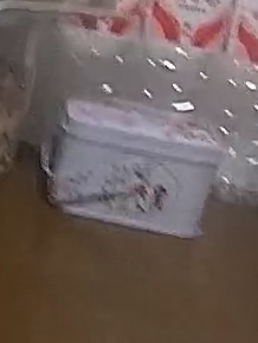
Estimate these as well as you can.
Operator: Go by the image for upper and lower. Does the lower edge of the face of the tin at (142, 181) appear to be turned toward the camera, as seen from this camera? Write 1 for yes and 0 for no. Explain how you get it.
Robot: Normal (right, down, forward): x=0.09, y=0.27, z=-0.96
Result: 0
